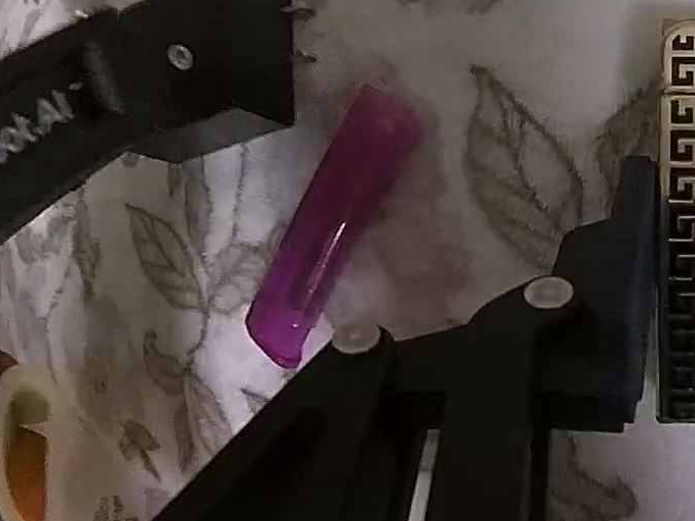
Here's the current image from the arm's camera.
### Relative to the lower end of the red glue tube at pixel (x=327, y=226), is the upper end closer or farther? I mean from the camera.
closer

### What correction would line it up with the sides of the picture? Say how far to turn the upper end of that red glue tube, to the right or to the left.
turn it left by 27 deg

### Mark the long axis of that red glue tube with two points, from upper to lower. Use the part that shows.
(x=397, y=98) and (x=267, y=357)

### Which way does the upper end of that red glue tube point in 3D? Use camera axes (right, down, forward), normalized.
[0.45, -0.82, -0.35]

